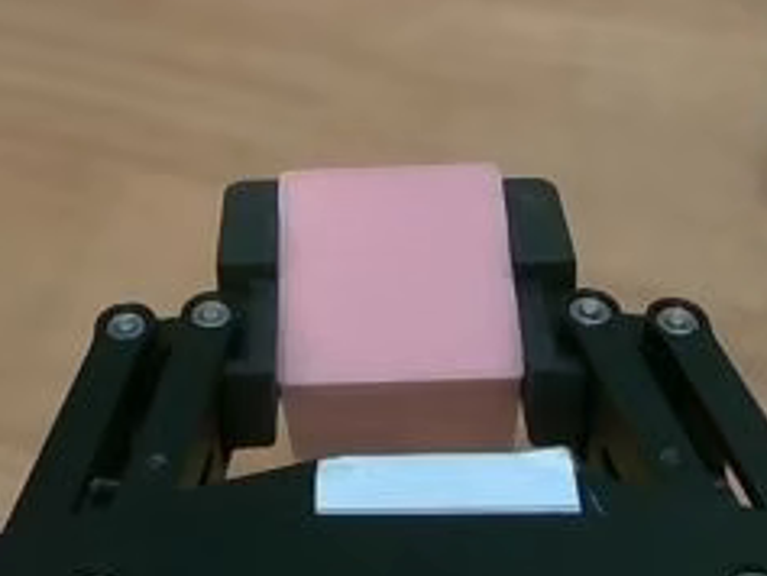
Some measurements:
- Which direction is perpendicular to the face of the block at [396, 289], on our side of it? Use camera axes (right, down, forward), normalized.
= (-0.06, -0.60, -0.80)
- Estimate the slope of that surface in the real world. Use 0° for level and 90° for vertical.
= 8 degrees
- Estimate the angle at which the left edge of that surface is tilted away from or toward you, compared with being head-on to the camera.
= 3 degrees away
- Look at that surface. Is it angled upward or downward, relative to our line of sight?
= Up
